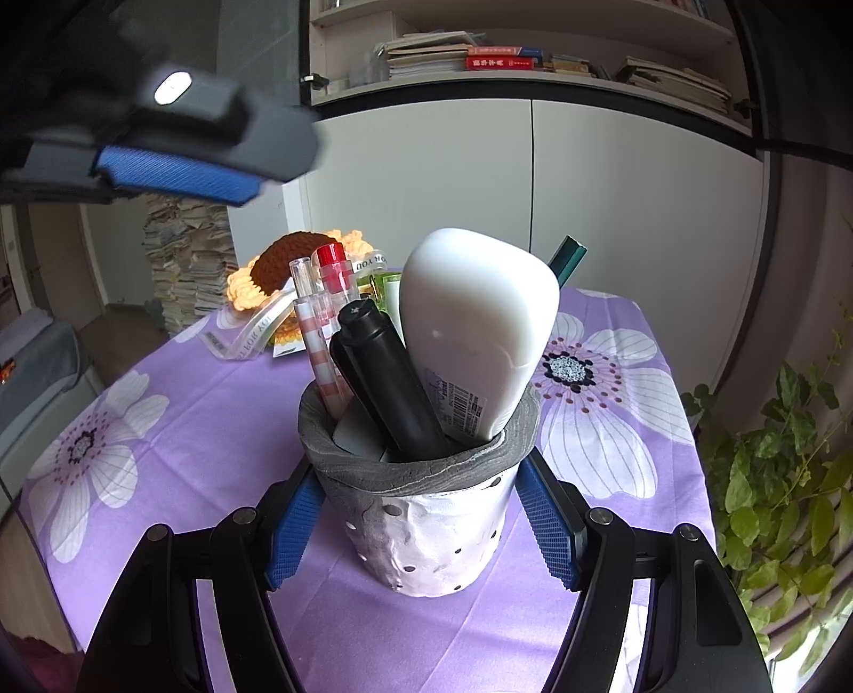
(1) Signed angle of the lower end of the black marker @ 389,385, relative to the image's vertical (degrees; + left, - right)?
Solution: -28
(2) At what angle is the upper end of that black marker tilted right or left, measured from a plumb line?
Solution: left by 17°
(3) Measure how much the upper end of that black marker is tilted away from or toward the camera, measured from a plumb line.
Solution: away by 2°
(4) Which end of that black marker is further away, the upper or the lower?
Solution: lower
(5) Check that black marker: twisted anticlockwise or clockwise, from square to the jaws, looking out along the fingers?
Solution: anticlockwise
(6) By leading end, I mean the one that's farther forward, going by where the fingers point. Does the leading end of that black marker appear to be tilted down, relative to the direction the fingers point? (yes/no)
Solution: yes
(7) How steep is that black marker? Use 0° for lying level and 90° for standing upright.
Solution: 73°
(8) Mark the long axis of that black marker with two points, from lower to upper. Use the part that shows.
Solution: 433,465 and 347,304
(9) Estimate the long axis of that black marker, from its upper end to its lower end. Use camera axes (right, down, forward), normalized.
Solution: (0.33, 0.80, 0.50)
